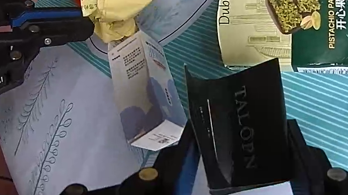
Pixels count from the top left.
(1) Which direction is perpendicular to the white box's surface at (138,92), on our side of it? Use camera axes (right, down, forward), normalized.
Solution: [-0.52, -0.26, -0.82]
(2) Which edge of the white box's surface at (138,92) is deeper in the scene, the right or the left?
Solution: left
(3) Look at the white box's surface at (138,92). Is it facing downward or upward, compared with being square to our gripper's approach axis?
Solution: up
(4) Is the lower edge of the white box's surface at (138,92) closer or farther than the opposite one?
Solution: closer
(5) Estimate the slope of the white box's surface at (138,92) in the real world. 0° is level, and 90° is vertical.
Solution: 3 deg
